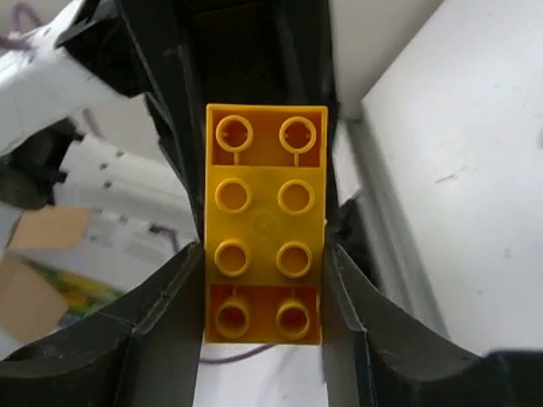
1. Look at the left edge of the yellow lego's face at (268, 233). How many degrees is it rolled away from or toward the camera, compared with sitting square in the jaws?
1 degree away
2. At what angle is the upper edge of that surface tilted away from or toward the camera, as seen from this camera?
7 degrees toward
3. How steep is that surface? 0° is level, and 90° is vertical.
67 degrees
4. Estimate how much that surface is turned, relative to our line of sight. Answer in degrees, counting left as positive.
3
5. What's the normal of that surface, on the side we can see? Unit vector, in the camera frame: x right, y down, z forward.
x=-0.05, y=0.07, z=-1.00
